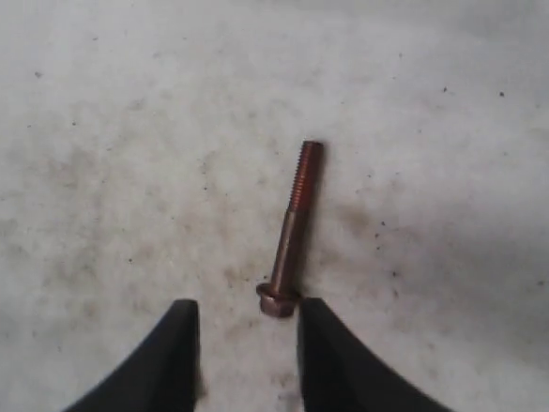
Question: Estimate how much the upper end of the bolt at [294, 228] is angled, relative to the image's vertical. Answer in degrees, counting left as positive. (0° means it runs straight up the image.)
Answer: -14

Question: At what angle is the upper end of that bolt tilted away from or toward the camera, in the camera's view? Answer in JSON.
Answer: {"direction": "toward", "degrees": 8}

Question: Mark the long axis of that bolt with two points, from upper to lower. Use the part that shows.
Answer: [315, 141] and [273, 316]

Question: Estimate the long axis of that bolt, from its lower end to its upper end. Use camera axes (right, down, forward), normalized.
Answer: [0.23, -0.97, -0.09]

